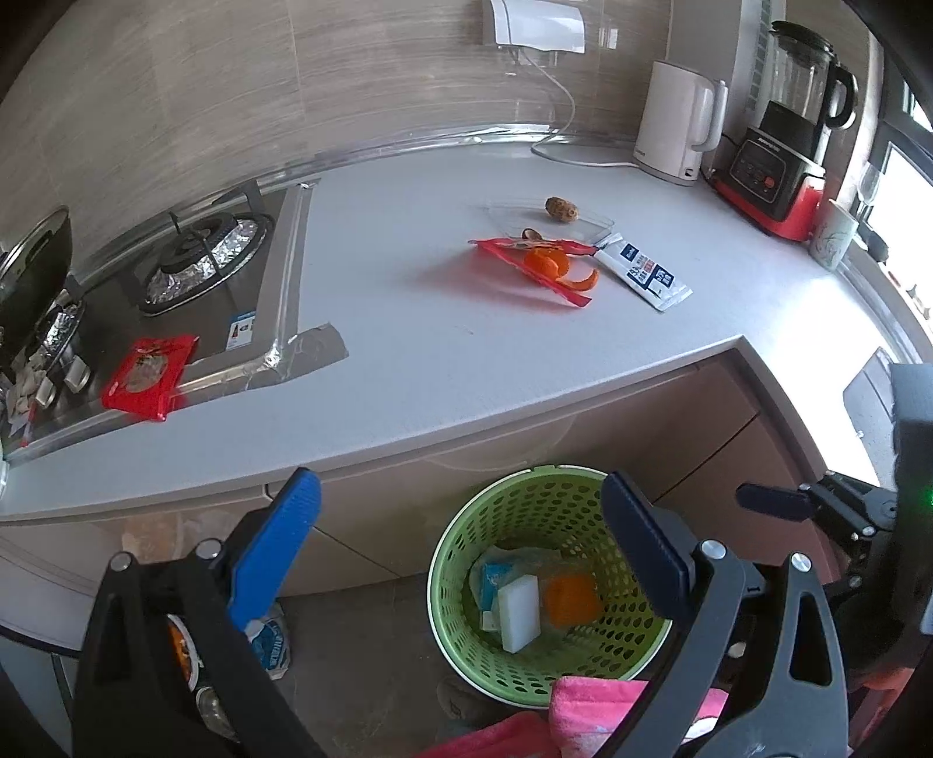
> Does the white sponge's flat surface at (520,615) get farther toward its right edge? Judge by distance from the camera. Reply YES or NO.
YES
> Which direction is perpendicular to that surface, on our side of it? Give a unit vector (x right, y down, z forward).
[0.51, -0.24, -0.83]
